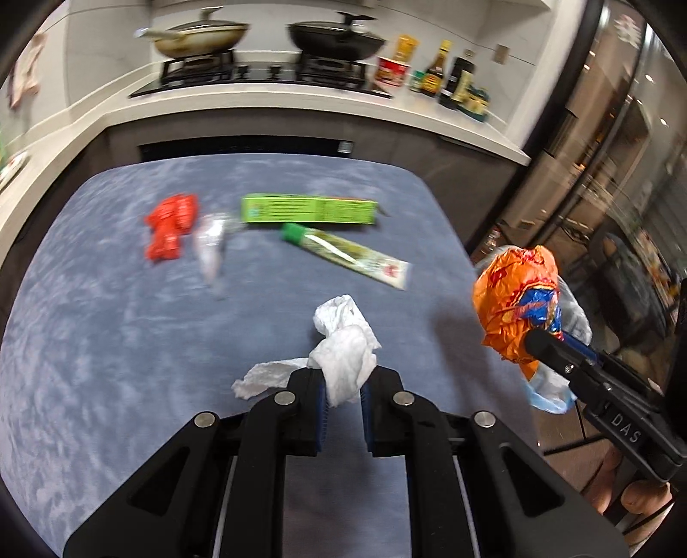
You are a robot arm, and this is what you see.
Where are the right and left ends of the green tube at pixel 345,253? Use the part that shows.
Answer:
408,279 and 282,227
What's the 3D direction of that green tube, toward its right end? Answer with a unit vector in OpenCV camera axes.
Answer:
[0.92, 0.37, 0.07]
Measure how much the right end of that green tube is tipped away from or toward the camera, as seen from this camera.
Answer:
away by 3 degrees
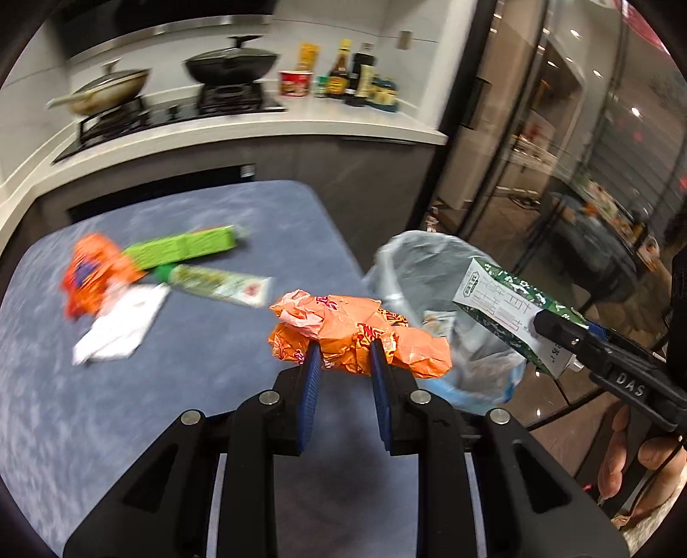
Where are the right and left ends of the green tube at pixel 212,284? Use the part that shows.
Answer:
271,296 and 153,270
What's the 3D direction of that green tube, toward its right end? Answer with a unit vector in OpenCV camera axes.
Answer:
[0.97, 0.19, 0.18]
